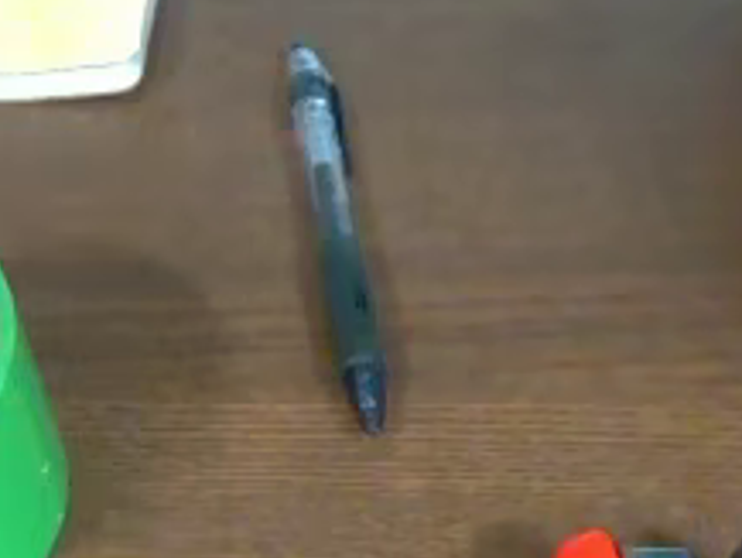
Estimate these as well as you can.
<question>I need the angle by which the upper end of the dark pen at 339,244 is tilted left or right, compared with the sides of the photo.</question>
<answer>10° left.</answer>
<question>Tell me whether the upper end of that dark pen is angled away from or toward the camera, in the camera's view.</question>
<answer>Away.</answer>
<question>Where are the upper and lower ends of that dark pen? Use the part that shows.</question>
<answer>304,43 and 372,434</answer>
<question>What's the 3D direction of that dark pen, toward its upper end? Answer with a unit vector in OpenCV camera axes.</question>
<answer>(-0.14, -0.70, 0.70)</answer>
